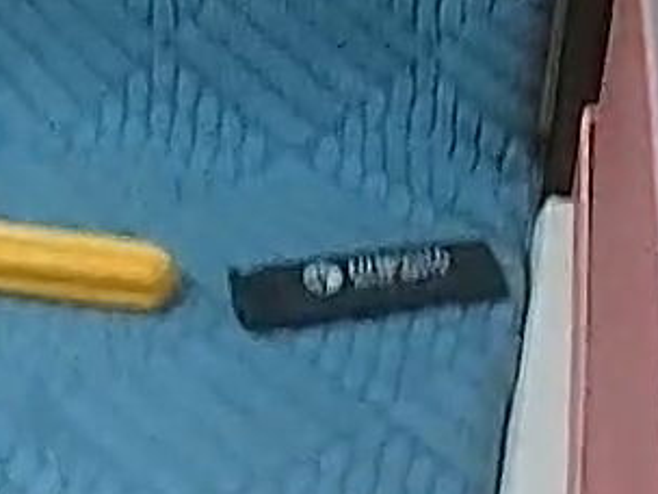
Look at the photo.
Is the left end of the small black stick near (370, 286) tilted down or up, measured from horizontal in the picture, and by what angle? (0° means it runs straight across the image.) down by 7 deg
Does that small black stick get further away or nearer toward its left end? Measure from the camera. nearer
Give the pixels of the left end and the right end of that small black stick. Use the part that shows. (230, 304) and (510, 268)
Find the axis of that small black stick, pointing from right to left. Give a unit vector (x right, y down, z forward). (-0.97, 0.12, -0.19)
